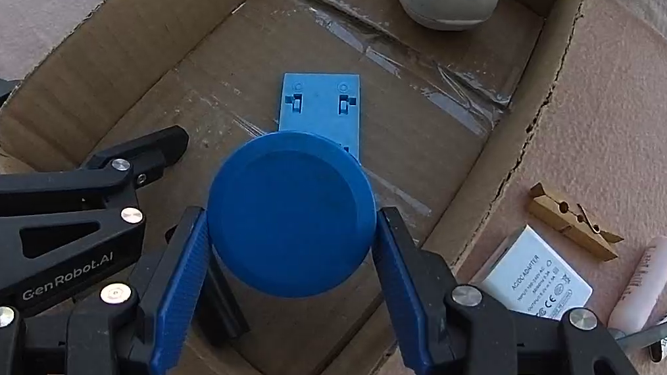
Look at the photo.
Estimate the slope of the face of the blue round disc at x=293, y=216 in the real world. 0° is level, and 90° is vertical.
22°
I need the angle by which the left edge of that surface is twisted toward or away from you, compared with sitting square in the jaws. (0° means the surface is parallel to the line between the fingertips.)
5° away from me
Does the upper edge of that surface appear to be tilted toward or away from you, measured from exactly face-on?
Toward me
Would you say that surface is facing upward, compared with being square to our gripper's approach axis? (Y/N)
Y
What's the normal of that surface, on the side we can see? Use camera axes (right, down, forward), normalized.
(0.02, 0.11, -0.99)
